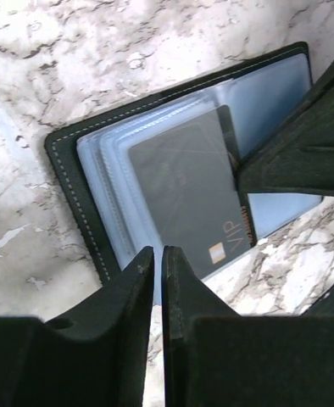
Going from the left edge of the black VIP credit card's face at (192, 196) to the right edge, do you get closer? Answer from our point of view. Nope
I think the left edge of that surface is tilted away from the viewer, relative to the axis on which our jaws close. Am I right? Nope
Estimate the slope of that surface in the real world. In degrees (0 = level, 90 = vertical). 1°
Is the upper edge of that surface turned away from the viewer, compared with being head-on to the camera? Nope
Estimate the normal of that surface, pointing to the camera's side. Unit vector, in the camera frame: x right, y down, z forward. x=0.48, y=0.22, z=-0.85
